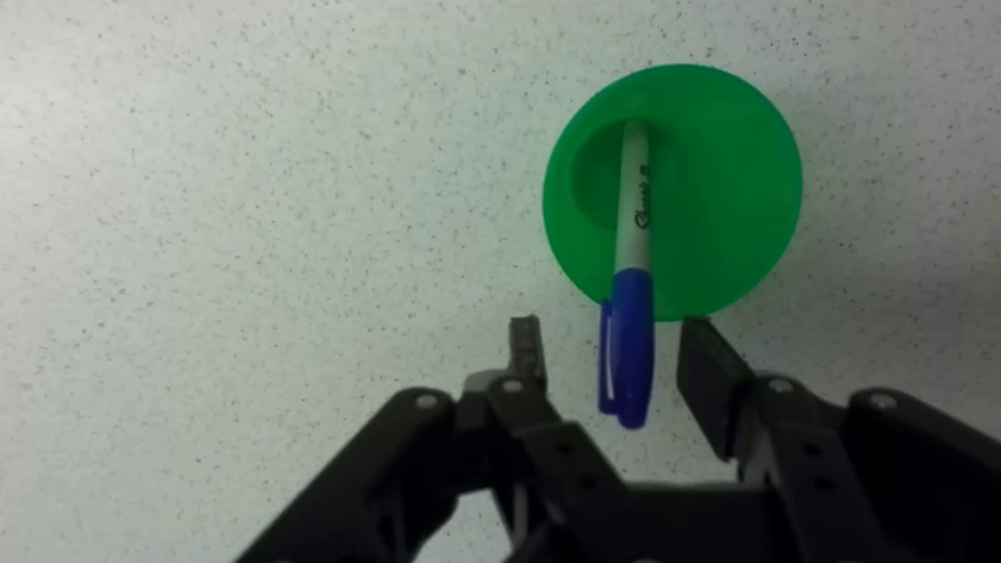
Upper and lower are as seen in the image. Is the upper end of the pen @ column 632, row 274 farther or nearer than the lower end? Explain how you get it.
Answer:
Ends: upper column 639, row 119; lower column 625, row 427
Axis, lower to upper (right, down, forward): [0.17, -0.77, 0.61]
Result: farther
